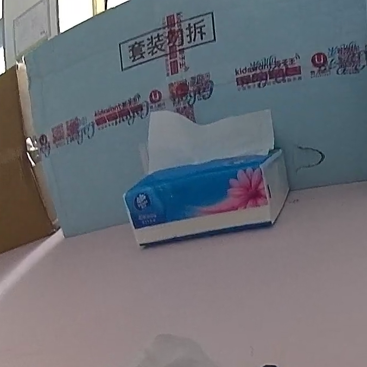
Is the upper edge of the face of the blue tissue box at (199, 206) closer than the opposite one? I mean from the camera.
Yes.

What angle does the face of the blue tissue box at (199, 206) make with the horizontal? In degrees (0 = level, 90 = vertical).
89 deg.

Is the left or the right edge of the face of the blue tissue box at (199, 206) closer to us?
Right.

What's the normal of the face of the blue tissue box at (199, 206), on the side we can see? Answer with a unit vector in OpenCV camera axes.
(-0.38, 0.28, -0.88)

